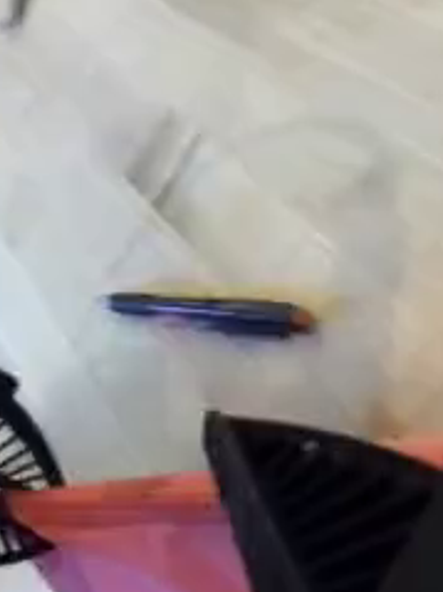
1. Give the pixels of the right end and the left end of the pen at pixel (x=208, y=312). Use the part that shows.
(x=315, y=325) and (x=107, y=300)
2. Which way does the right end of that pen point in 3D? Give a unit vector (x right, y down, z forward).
[0.70, 0.08, -0.71]
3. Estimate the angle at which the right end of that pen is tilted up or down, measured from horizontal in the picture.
7 degrees down
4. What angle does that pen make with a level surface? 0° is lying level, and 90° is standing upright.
1 degree
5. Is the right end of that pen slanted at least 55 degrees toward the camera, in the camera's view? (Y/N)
N
